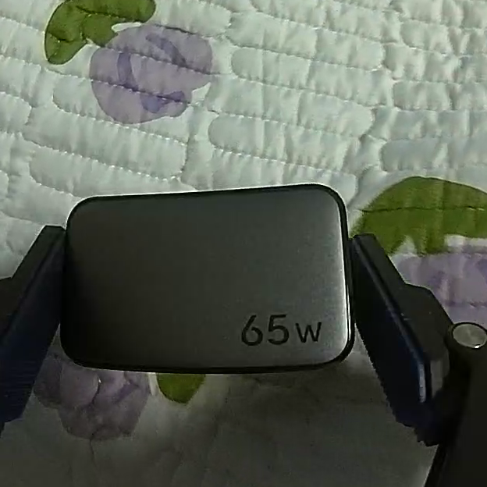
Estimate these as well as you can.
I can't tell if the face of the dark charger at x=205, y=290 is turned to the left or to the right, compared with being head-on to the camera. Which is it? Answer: left
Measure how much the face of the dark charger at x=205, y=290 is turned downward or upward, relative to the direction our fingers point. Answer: up by 39 degrees
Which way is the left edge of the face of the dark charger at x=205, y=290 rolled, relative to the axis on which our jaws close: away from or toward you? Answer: away
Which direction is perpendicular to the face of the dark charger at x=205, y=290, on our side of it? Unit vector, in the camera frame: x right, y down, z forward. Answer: [-0.14, -0.14, -0.98]
